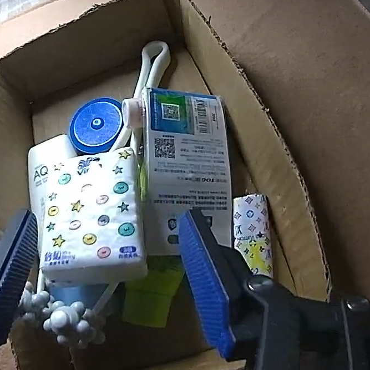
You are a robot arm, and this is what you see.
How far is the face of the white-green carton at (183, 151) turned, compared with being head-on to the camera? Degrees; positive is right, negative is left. 21
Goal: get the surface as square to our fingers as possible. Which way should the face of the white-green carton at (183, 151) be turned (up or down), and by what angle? Turn it down by 39 degrees
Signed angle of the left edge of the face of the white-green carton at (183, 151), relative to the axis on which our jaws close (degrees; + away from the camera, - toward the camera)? -8
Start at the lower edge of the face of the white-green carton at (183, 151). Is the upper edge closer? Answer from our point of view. No
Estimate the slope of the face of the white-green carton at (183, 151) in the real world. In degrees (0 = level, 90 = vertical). 29 degrees
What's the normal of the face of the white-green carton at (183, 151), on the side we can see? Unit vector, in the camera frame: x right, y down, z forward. [0.35, -0.25, -0.90]
